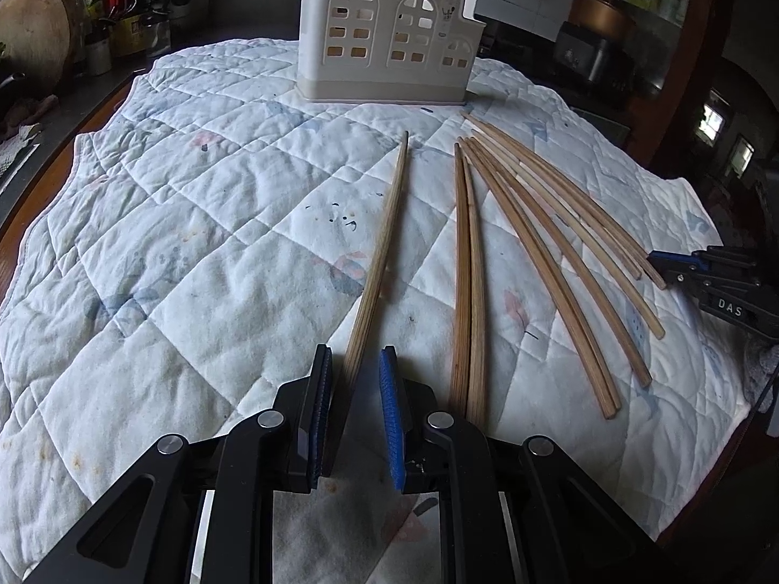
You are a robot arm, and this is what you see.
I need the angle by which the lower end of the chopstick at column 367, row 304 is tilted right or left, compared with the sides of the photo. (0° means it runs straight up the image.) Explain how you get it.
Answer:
Ends: lower column 321, row 474; upper column 409, row 132
Result: left by 14 degrees
